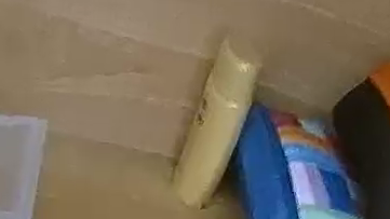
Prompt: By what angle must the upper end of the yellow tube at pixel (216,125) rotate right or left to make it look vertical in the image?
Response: turn it left by 21°

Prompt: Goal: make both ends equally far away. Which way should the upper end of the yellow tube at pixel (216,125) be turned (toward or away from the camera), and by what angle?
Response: turn it away from the camera by 28°

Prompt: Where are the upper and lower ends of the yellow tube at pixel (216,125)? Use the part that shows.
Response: (245,44) and (184,205)

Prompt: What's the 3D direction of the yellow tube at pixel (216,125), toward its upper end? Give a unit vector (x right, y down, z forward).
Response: [0.31, -0.83, -0.46]

